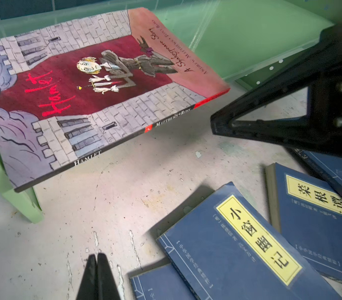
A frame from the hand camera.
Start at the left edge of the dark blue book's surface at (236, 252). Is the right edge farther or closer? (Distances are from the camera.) farther
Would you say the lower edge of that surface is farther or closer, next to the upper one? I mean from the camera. closer
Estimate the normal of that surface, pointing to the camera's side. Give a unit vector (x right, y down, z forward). (0.35, -0.55, -0.76)
